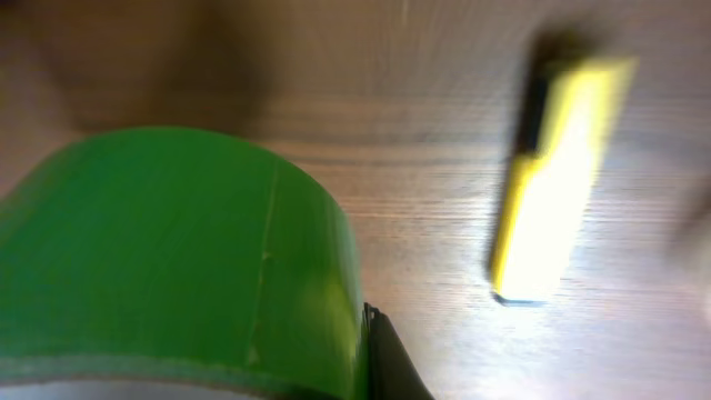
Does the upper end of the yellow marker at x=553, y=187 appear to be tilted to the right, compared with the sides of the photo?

yes

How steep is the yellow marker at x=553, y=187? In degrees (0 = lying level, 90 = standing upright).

1°

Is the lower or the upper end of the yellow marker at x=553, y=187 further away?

lower

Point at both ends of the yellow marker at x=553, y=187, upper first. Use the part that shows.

x=594, y=56 and x=515, y=305

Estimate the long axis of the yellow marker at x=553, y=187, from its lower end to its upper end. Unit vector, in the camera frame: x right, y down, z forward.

x=-0.04, y=-0.82, z=-0.57

